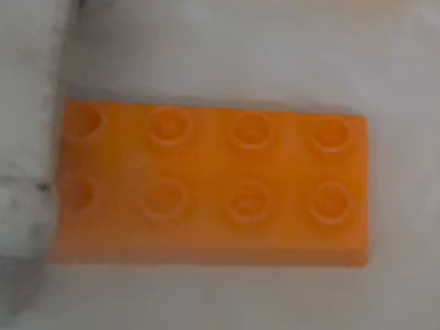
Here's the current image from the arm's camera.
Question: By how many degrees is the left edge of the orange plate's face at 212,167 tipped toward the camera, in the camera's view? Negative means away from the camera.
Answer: -7

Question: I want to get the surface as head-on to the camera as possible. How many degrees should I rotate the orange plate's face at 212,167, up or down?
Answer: Turn it down by 27 degrees.

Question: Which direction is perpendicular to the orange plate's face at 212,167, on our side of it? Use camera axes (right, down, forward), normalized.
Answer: (-0.11, -0.46, -0.88)

